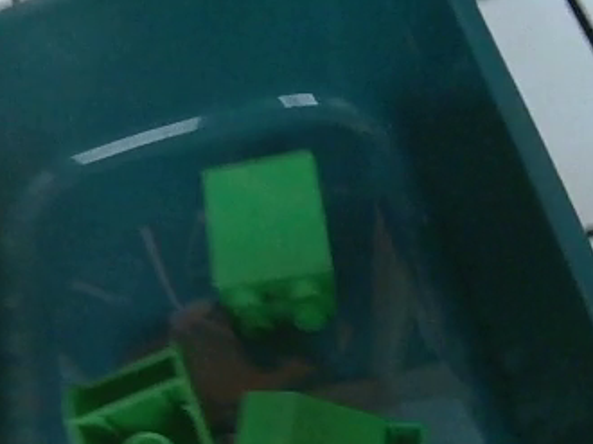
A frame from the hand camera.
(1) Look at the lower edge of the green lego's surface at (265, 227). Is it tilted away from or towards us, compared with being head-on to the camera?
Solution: towards us
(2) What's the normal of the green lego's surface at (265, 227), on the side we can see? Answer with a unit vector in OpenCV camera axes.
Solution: x=-0.09, y=-0.49, z=-0.87
